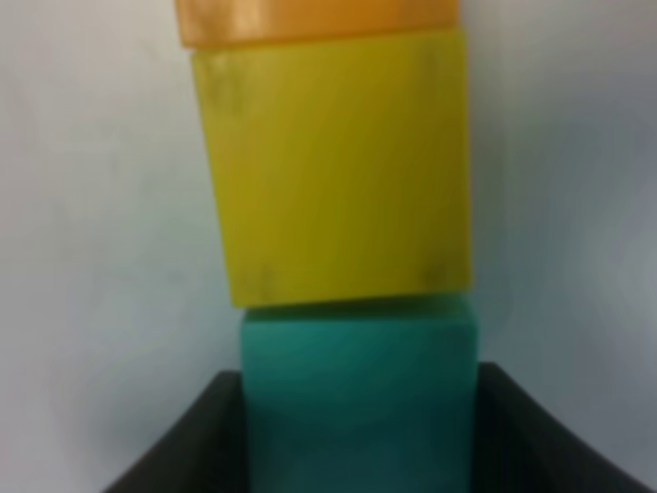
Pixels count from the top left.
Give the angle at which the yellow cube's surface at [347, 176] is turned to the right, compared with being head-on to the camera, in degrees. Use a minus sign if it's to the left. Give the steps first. Normal (right, down, forward): (0.01, 0.24, -0.97)
Result: 2
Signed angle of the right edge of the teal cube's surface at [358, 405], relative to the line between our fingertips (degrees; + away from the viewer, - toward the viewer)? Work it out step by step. Normal (right, down, forward): (-0.02, 0.22, -0.97)
Line between the fingertips: (1.00, -0.01, 0.00)
Result: -2
